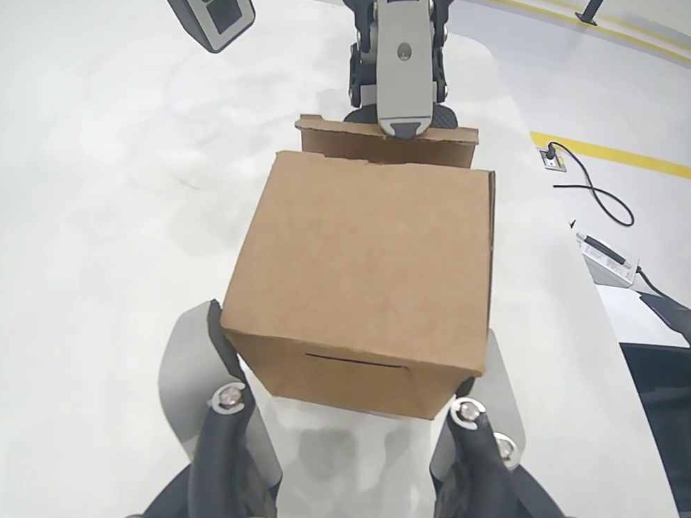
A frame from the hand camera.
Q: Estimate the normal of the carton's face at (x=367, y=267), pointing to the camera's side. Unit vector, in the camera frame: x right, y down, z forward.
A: (-0.06, -0.54, -0.84)
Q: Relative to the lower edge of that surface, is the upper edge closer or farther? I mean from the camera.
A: Farther
